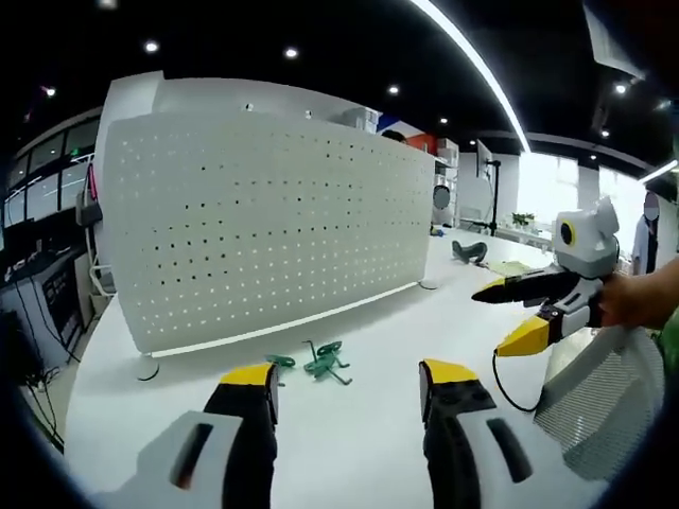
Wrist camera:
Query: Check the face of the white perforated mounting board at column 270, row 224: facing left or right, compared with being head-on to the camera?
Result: Right.
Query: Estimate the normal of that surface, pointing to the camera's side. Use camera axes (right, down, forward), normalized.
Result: x=0.58, y=0.24, z=-0.78
